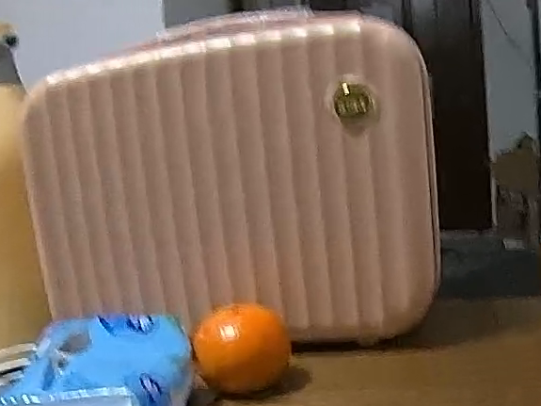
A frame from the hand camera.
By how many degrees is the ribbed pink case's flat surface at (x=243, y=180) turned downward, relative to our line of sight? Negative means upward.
6
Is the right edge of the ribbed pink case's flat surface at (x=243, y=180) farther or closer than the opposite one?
closer
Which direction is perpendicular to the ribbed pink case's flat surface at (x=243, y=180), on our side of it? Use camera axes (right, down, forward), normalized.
[-0.22, 0.14, -0.97]
